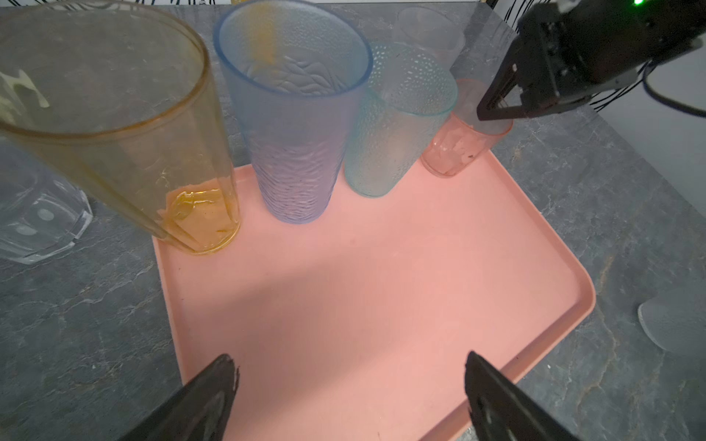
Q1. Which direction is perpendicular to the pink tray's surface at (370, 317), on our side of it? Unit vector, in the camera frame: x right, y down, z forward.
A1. [0.20, -0.46, -0.87]

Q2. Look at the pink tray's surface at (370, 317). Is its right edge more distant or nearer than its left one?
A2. more distant

